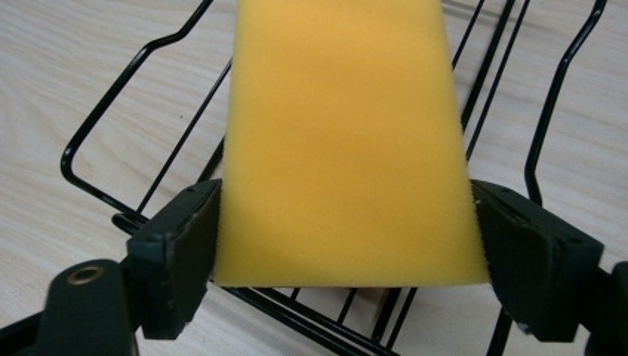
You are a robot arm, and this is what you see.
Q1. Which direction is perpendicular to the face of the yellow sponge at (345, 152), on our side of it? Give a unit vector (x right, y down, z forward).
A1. (0.00, -0.19, -0.98)

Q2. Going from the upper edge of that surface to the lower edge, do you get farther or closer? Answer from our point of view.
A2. closer

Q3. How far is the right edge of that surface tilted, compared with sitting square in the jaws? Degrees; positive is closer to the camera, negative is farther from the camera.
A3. 1

